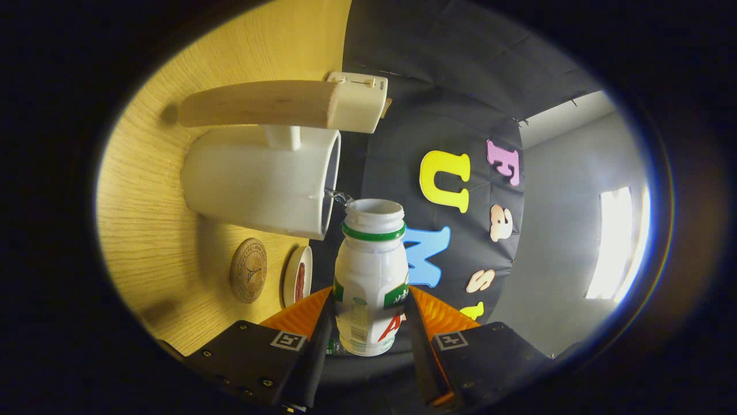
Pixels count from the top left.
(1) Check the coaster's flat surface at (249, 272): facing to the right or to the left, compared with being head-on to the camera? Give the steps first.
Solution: Normal (right, down, forward): x=0.99, y=0.12, z=0.11
Result: right
